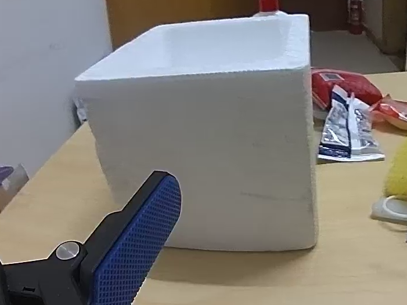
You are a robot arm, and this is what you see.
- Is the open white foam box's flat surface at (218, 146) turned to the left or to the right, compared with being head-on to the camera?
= left
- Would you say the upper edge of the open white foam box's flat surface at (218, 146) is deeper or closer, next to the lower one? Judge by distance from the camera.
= closer
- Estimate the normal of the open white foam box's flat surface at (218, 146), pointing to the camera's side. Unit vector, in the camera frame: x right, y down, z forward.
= [-0.25, 0.53, -0.81]
